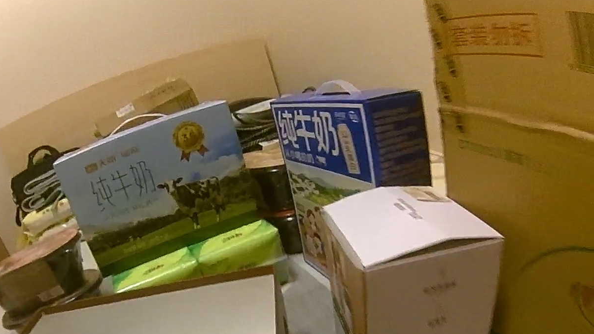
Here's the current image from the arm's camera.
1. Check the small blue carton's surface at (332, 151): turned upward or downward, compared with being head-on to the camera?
Down
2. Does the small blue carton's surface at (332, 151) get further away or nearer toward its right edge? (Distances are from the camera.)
Nearer
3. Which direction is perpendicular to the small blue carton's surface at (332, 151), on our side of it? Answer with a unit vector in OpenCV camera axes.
x=-0.85, y=0.28, z=-0.45
